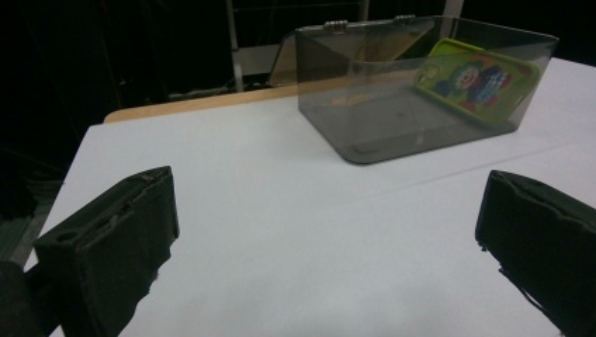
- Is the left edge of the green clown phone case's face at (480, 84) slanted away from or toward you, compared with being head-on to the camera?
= Toward me.
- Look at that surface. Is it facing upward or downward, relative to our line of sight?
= Downward.
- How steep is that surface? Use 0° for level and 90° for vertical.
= 90°.
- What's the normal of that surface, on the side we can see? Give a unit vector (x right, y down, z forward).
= [0.33, 0.54, -0.78]
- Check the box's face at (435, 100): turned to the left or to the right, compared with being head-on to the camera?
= To the right.
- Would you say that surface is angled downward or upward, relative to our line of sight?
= Downward.
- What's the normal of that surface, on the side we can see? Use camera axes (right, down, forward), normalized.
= [0.32, 0.54, -0.78]
